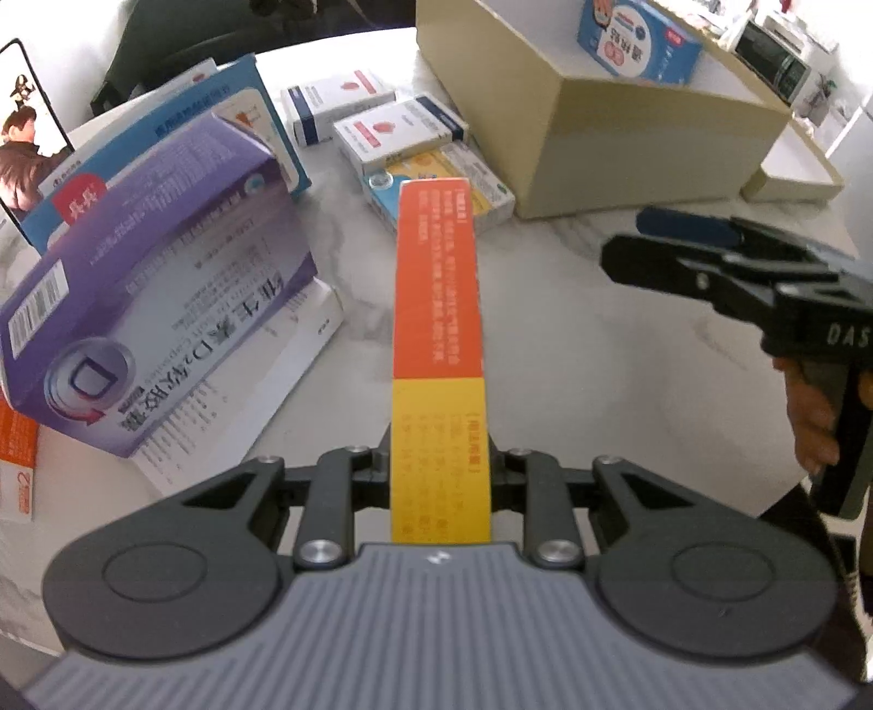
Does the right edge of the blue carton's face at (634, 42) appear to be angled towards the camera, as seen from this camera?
Yes
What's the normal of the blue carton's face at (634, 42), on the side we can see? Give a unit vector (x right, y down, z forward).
[-0.94, 0.31, -0.11]
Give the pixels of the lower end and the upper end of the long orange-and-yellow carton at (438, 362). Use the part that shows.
(439, 544) and (437, 178)
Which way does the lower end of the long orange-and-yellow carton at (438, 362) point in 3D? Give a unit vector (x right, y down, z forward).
[0.01, 0.94, -0.35]
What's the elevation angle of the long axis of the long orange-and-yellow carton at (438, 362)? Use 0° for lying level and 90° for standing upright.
1 degree
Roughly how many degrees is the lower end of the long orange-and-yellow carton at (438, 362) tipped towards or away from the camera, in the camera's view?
24 degrees towards
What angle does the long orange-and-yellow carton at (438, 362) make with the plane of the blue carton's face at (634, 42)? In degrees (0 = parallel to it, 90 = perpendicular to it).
19 degrees
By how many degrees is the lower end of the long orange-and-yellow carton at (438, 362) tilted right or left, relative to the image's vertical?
0 degrees
